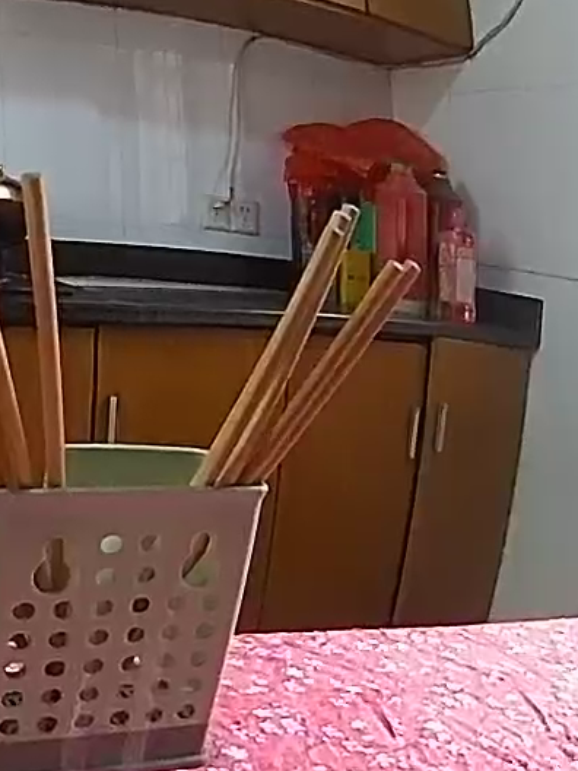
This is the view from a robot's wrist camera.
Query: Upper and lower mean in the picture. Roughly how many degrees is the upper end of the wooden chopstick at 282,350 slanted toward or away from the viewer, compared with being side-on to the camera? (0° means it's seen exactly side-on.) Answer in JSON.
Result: {"direction": "toward", "degrees": 5}
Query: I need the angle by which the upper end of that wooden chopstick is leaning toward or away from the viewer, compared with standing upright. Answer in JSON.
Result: {"direction": "none", "degrees": 0}
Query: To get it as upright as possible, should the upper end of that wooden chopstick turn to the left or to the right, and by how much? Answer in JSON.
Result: {"turn": "left", "degrees": 22}
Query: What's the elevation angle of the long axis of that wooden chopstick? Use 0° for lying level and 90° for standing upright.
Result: 68 degrees
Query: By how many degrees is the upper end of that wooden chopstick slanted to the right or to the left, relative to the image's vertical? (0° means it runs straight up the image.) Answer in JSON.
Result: {"direction": "right", "degrees": 26}
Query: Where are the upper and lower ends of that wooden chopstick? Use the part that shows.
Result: 348,206 and 207,492
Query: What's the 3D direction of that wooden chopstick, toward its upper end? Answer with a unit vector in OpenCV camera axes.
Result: x=0.49, y=-0.87, z=-0.12
